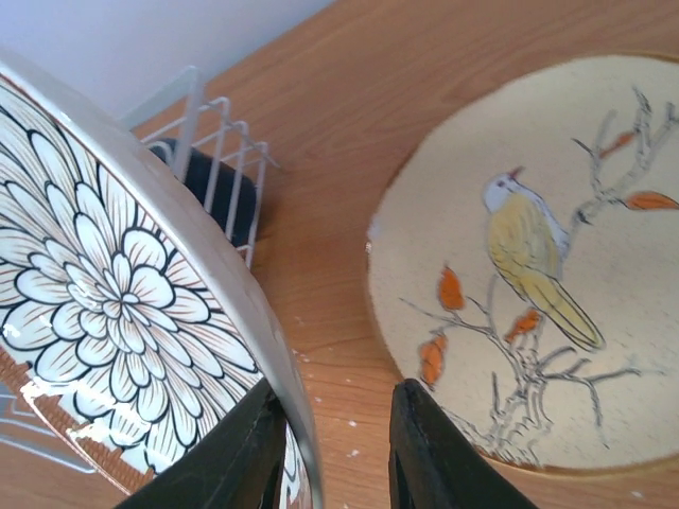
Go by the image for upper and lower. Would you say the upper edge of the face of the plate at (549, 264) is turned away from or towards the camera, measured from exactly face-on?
away

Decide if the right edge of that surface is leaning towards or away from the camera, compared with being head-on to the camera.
towards

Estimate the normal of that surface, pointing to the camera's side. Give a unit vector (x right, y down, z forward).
[-0.63, -0.25, -0.74]

